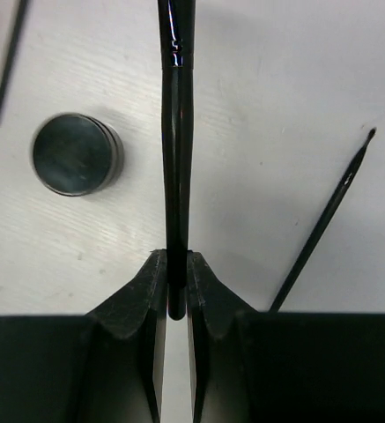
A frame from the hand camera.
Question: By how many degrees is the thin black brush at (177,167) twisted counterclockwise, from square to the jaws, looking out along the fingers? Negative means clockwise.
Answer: -1

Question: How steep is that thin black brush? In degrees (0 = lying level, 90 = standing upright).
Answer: 11 deg

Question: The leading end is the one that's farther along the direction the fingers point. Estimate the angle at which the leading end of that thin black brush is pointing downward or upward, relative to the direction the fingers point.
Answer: 60 deg upward

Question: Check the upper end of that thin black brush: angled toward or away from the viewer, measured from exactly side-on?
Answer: toward the viewer

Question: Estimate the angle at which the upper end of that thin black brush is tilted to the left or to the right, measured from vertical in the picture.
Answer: 1 deg to the right

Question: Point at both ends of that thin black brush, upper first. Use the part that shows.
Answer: (179,0) and (176,318)

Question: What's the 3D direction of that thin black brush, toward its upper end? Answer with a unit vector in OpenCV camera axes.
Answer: [0.02, -0.95, -0.32]

